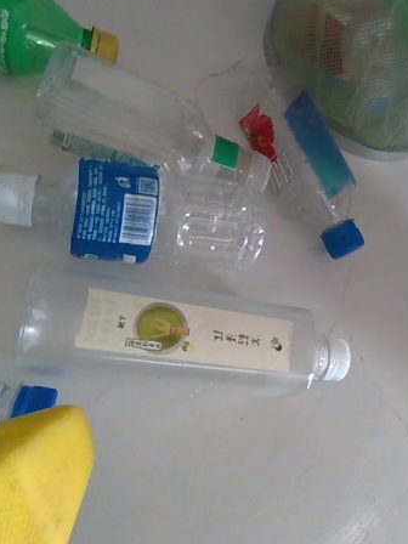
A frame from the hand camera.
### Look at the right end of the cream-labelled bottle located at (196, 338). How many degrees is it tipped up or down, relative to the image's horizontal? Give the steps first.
Ends: right (350, 358); left (23, 315)
Result: Down by 7 degrees

